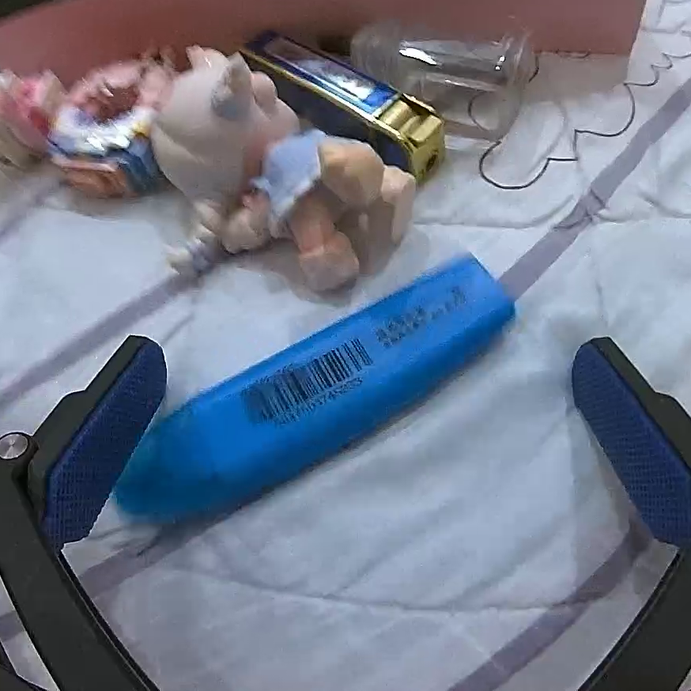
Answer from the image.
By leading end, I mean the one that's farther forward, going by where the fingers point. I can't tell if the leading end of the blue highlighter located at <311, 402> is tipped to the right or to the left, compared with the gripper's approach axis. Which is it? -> to the right
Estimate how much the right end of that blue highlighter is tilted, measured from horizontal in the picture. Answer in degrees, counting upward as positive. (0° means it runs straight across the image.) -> 32
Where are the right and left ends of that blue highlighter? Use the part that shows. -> <496, 276> and <118, 509>
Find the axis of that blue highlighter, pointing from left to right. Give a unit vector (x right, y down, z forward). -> (0.83, -0.54, 0.10)
